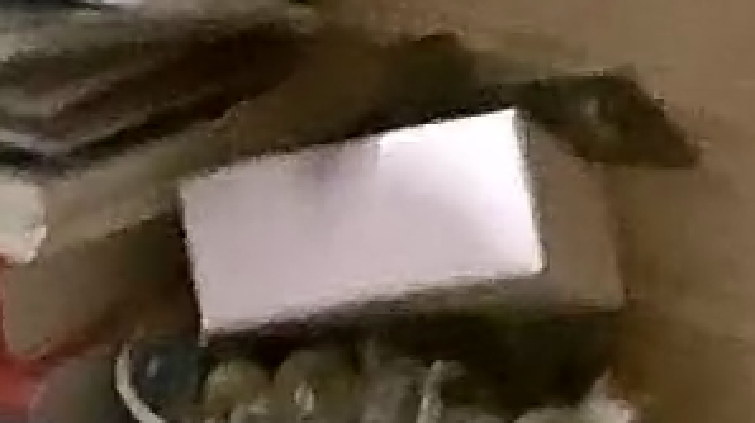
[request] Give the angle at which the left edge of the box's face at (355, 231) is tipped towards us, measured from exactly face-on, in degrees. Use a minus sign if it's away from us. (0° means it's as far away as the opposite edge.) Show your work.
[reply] Normal (right, down, forward): (-0.36, -0.03, -0.93)
Result: -22
